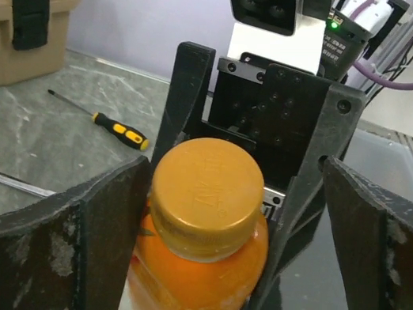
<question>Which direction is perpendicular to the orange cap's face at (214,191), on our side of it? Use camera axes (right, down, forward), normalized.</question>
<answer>(0.08, -0.61, -0.79)</answer>
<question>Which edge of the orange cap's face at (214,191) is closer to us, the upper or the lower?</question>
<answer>Lower.</answer>
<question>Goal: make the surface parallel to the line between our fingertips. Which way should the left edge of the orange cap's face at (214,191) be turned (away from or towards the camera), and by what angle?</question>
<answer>Turn it away from the camera by 10 deg.</answer>
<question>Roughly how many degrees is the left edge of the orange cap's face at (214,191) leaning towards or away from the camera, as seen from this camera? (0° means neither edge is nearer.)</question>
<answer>Towards by 6 deg.</answer>
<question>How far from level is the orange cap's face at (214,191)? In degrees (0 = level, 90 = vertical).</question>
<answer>13 deg.</answer>
